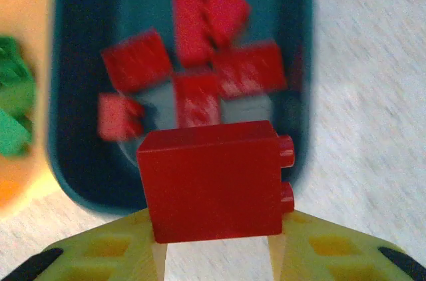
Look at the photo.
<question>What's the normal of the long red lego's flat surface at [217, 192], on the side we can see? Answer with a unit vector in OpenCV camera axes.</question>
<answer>(0.02, 0.36, -0.93)</answer>
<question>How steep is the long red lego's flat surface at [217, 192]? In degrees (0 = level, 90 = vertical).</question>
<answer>21°</answer>
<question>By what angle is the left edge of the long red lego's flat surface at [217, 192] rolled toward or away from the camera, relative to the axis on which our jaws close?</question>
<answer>2° toward</answer>
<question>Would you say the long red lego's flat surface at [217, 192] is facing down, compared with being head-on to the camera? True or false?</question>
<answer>True</answer>
